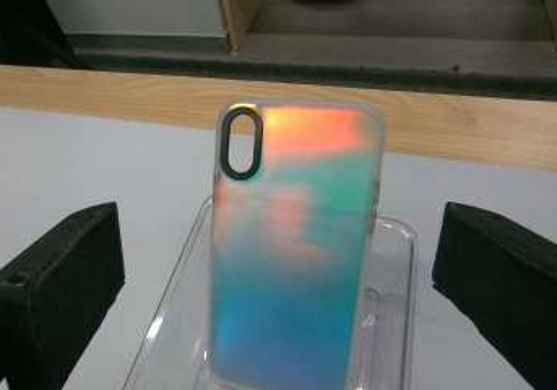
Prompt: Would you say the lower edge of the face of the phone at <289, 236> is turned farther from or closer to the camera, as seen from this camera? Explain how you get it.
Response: Normal (right, down, forward): x=-0.21, y=0.11, z=-0.97
Result: farther from the camera

